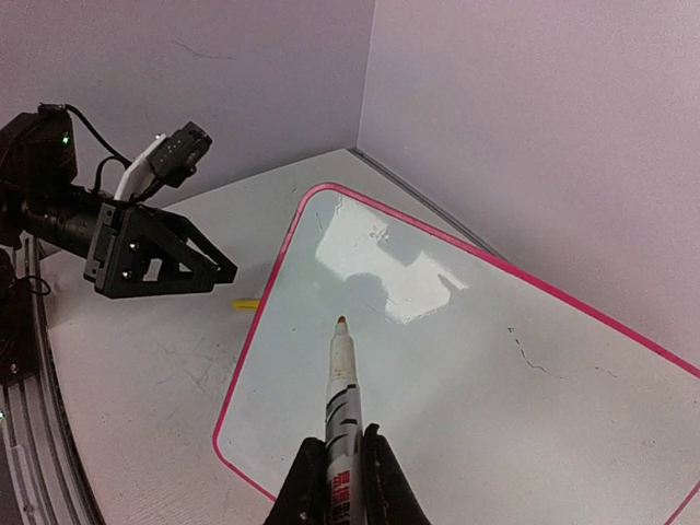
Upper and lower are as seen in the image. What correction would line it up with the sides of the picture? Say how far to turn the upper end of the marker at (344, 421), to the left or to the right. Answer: 0 degrees
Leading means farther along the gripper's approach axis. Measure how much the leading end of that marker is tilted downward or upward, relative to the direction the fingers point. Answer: upward by 2 degrees
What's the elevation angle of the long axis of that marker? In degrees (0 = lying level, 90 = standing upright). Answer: 17 degrees
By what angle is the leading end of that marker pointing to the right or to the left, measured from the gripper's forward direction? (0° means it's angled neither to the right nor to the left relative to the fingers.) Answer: 0 degrees
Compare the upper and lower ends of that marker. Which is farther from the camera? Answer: the upper end
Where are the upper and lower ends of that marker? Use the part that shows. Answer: (343, 317) and (344, 524)
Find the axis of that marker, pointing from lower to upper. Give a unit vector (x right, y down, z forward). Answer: (-0.02, -0.47, 0.88)
